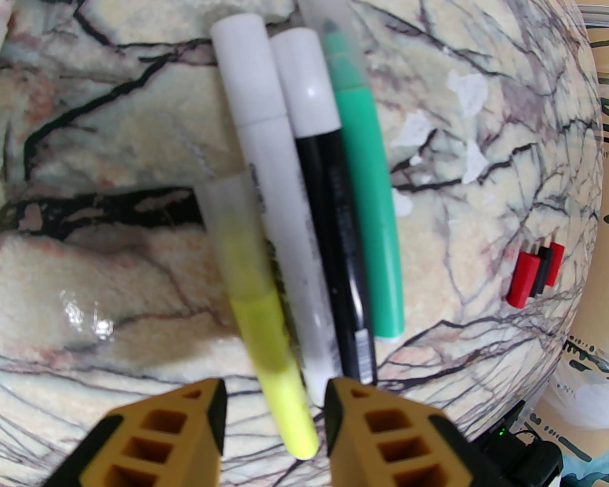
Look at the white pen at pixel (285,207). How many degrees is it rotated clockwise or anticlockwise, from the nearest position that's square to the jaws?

Anticlockwise by 15 degrees.

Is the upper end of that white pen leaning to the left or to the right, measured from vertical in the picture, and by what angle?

Left by 14 degrees.

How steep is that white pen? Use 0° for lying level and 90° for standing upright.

1 degree.

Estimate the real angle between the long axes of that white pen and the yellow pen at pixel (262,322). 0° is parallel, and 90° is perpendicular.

2 degrees.

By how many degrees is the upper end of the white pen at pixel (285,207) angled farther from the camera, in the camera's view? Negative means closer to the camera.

-22

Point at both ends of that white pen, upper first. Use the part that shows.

(234,15) and (332,402)

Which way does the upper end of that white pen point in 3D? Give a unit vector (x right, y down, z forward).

(-0.21, -0.91, -0.36)

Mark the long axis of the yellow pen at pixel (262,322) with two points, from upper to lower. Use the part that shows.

(223,178) and (305,459)

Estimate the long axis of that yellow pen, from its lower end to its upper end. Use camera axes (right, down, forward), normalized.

(-0.18, -0.92, -0.34)

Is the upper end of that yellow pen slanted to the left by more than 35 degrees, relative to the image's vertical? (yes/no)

No.

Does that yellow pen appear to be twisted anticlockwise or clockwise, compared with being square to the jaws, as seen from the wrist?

Anticlockwise.

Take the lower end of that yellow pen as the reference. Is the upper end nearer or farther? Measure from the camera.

Nearer.

